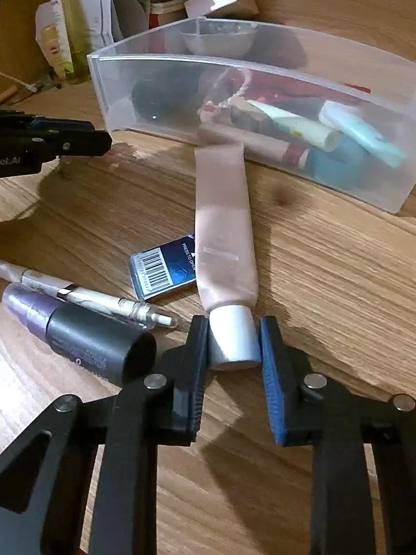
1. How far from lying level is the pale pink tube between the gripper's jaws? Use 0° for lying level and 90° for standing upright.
0°
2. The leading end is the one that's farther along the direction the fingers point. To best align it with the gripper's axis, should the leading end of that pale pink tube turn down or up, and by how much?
Turn it down by 39°
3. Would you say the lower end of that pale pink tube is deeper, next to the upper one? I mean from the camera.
No
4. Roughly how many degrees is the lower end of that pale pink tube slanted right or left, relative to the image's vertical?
Right by 4°
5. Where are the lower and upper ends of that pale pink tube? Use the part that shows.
x=233, y=369 and x=217, y=145
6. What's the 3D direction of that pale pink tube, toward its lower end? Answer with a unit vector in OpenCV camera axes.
(0.03, 0.85, -0.52)
